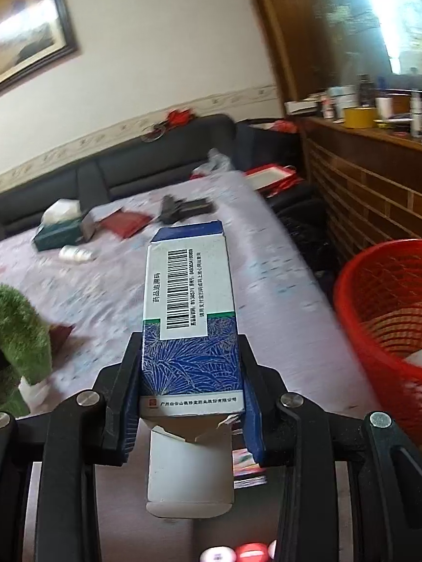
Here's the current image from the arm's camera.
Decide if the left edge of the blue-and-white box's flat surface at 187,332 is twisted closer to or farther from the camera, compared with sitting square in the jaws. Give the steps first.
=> Normal (right, down, forward): x=-0.10, y=-0.57, z=-0.82
Line between the fingertips: x=1.00, y=0.00, z=0.08
Result: Farther.
